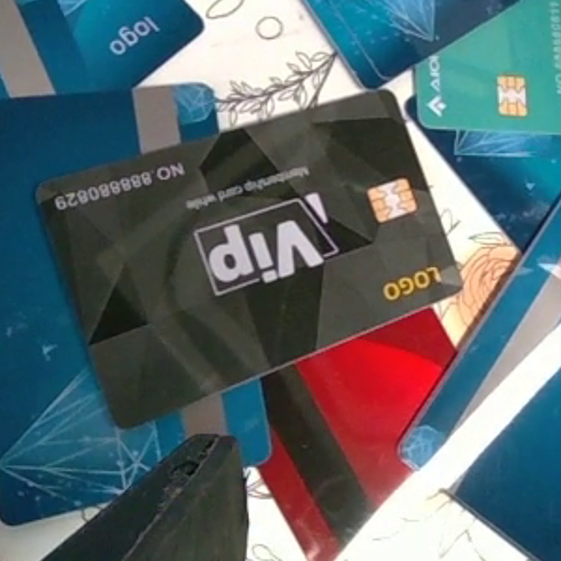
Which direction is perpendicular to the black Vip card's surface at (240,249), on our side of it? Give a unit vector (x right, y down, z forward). x=0.22, y=-0.09, z=-0.97
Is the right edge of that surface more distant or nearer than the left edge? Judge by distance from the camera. More distant.
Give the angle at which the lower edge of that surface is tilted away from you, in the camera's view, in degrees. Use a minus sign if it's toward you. -7
